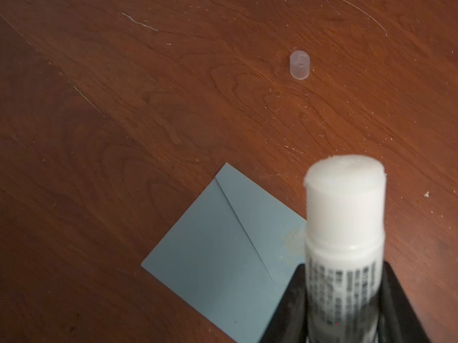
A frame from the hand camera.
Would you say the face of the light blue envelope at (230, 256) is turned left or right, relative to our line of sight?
Left

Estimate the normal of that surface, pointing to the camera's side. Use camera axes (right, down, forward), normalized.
(-0.25, -0.27, -0.93)

